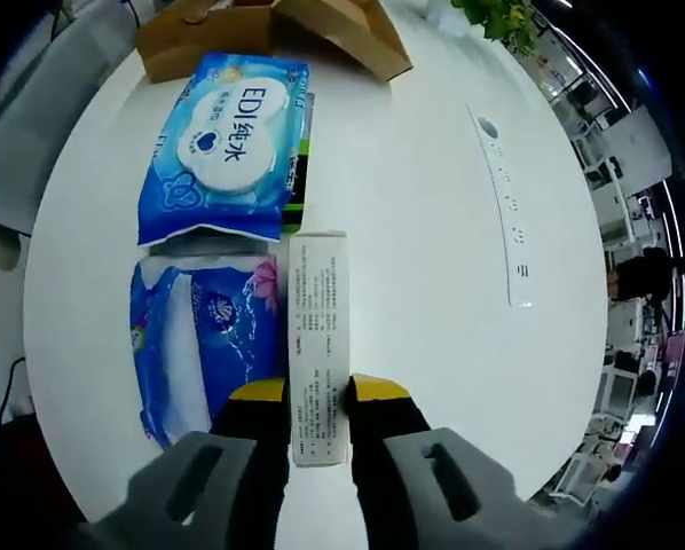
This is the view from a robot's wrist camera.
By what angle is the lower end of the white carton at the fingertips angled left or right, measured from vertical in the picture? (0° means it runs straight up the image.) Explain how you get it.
Ends: lower <317, 466>; upper <320, 234>
Result: 1 degree left
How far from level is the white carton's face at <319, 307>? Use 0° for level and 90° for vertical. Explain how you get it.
Normal (right, down, forward): x=0.16, y=-0.09, z=-0.98
Up: x=0.24, y=-0.14, z=-0.96
Result: 6 degrees
